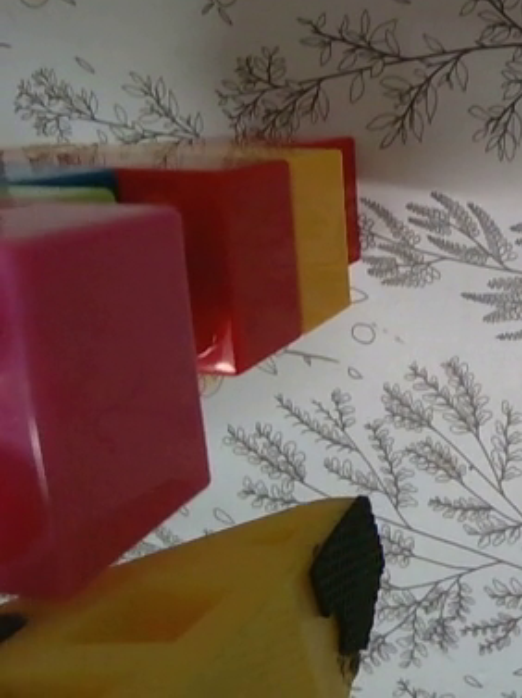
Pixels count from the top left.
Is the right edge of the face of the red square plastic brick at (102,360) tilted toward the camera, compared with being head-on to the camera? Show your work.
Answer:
Normal (right, down, forward): x=0.86, y=-0.05, z=-0.51
Result: nope
